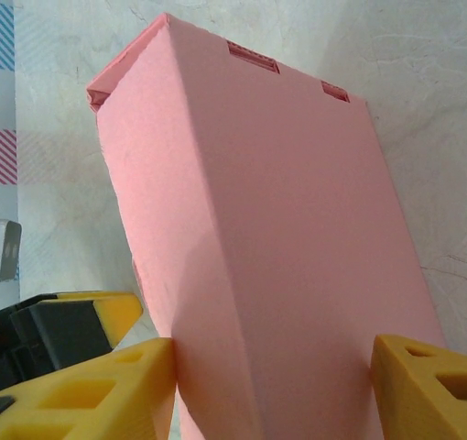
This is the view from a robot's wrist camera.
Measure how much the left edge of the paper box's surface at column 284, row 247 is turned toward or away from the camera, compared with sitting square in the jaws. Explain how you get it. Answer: Normal (right, down, forward): (0.62, -0.28, -0.73)
Line between the fingertips: (0.99, -0.01, -0.11)
Result: 45° toward the camera
